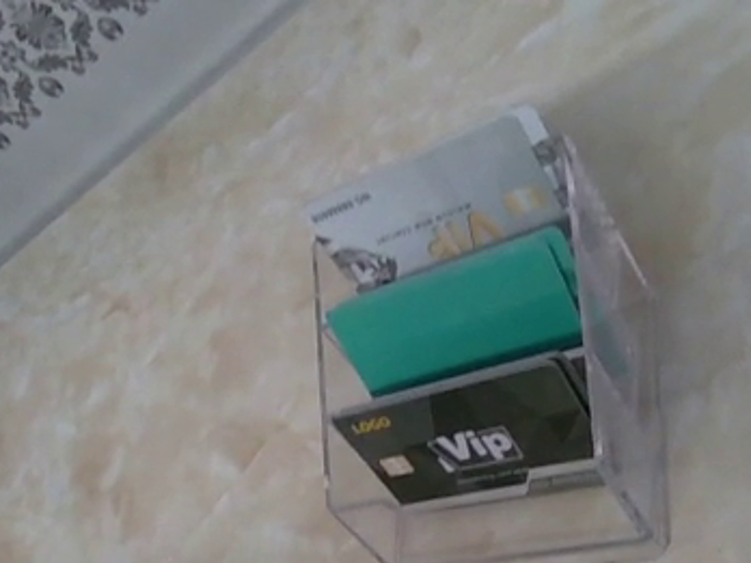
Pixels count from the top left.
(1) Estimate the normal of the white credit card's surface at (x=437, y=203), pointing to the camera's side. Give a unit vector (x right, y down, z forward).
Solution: (-0.32, 0.56, -0.76)
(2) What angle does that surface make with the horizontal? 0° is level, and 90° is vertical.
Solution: 64°
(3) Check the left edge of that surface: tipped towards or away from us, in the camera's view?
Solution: away from us
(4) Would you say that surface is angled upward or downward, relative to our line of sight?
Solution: downward
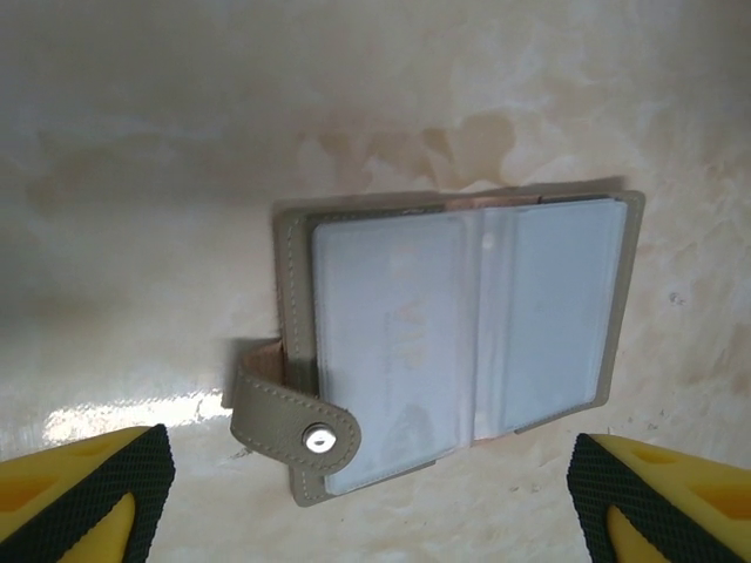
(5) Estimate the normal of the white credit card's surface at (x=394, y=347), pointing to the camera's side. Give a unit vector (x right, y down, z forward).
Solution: (0.46, 0.20, -0.87)
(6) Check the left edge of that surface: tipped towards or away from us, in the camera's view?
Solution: towards us
